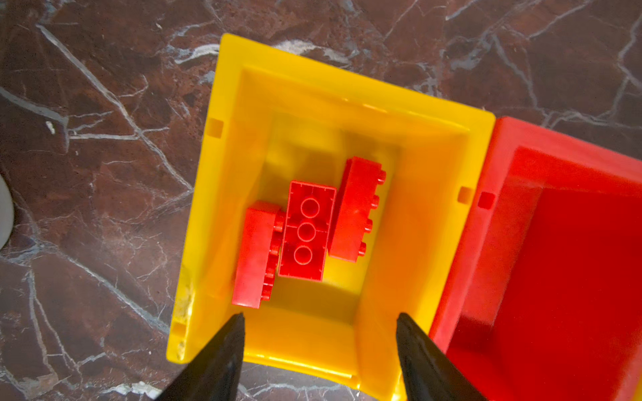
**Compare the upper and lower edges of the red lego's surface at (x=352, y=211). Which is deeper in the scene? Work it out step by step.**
Normal (right, down, forward): (0.04, 0.13, -0.99)
Result: the lower edge

